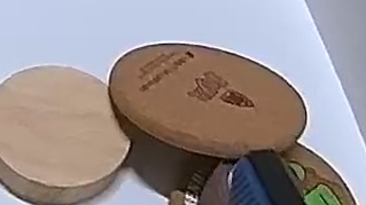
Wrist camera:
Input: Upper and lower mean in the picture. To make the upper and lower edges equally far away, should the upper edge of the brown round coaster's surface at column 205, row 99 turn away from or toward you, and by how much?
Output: turn it toward me by 60 degrees
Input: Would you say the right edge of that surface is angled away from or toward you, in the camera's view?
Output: away from me
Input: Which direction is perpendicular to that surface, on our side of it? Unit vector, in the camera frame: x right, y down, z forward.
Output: x=0.23, y=-0.83, z=-0.50
